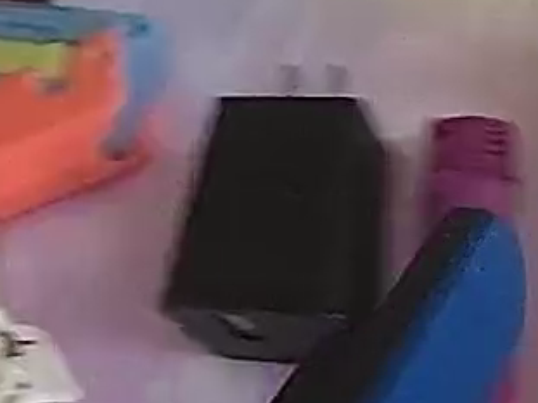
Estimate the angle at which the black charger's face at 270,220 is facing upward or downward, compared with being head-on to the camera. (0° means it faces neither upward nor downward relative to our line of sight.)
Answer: 30 deg up
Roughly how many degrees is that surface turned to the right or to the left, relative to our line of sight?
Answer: 24 deg left
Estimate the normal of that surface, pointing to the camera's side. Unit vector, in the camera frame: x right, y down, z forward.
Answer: x=-0.36, y=-0.48, z=-0.80
